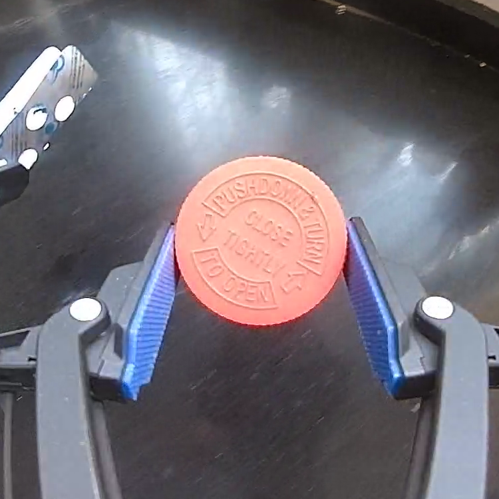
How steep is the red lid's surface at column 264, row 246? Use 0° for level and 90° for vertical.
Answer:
13°
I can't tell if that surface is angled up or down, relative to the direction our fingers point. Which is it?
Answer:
Up
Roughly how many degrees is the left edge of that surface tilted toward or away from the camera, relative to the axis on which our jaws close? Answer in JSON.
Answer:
{"direction": "none", "degrees": 0}
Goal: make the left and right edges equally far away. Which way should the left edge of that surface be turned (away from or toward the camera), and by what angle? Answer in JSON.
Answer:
{"turn": "none", "degrees": 0}
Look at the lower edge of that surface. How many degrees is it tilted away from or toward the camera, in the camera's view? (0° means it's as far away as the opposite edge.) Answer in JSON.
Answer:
{"direction": "toward", "degrees": 3}
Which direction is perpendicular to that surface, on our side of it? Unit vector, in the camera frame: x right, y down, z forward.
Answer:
x=-0.03, y=-0.05, z=-1.00
